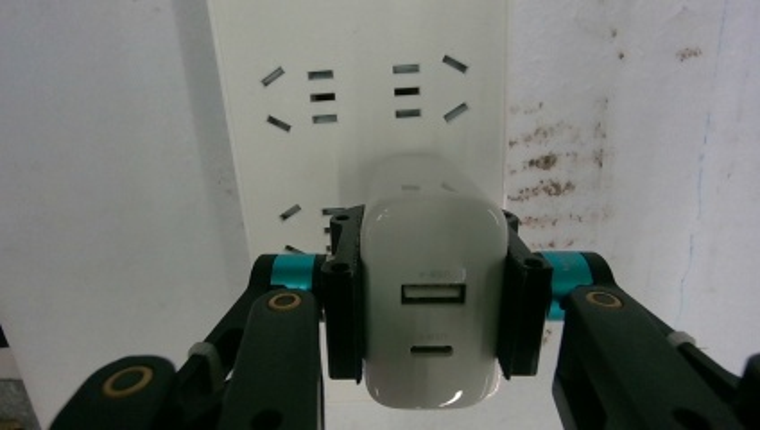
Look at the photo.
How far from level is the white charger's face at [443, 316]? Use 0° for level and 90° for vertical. 2°
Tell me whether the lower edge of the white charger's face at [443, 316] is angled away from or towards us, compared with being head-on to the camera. away
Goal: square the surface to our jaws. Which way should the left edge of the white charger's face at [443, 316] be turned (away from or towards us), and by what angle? turn it towards us by 1°
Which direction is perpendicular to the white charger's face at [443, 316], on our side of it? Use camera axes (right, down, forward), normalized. [0.00, 0.26, -0.96]
